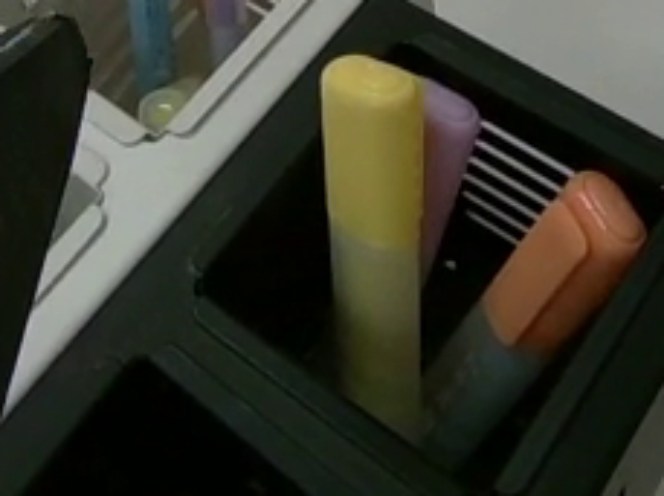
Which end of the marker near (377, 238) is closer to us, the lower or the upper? Upper
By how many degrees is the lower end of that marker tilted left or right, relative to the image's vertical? Right by 2°
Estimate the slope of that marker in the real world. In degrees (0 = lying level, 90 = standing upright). 62°
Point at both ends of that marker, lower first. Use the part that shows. (383, 438) and (372, 54)
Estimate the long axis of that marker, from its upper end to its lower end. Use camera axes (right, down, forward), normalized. (0.05, 0.77, 0.64)
